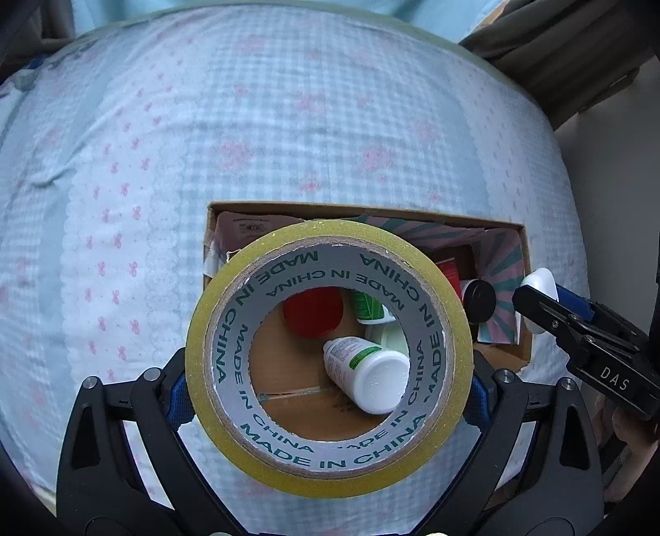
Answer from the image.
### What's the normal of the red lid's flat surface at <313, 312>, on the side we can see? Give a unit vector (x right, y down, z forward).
x=0.26, y=-0.06, z=-0.96

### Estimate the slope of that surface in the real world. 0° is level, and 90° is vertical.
2°

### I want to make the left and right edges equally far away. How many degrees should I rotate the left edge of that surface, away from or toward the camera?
turn it 12° away from the camera

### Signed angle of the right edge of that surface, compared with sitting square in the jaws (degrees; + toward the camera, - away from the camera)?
-15

